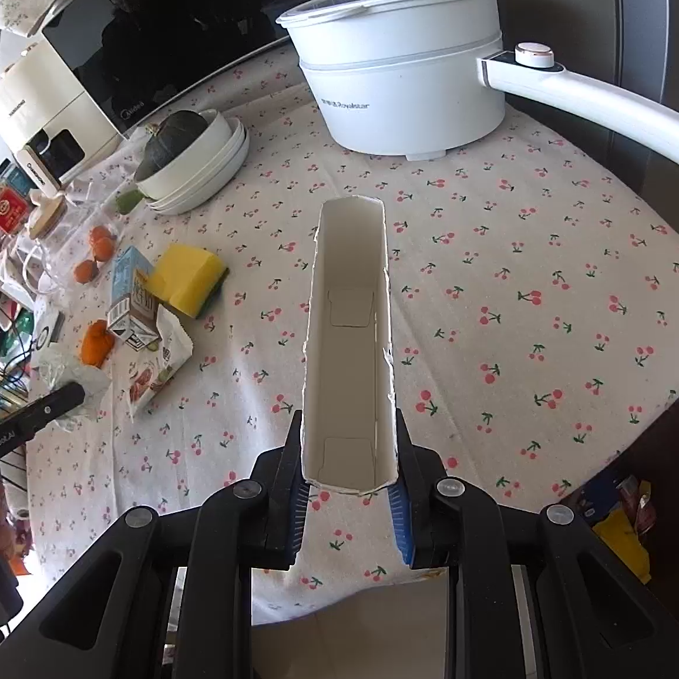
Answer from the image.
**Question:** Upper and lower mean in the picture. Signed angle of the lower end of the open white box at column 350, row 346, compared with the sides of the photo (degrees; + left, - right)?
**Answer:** 0

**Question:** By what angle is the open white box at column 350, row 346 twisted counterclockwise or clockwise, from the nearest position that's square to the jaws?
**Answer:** 0°

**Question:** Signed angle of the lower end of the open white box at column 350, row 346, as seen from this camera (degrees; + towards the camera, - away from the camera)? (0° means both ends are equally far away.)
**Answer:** 21

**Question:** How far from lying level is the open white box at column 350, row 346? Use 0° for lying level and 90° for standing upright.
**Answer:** 11°

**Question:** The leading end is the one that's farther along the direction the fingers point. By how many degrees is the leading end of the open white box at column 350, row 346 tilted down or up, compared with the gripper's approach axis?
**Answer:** 55° up

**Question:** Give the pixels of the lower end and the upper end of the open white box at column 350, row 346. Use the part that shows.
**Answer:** column 351, row 495 and column 350, row 196

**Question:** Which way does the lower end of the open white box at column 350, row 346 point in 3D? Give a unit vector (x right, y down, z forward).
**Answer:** [-0.01, 0.95, -0.32]

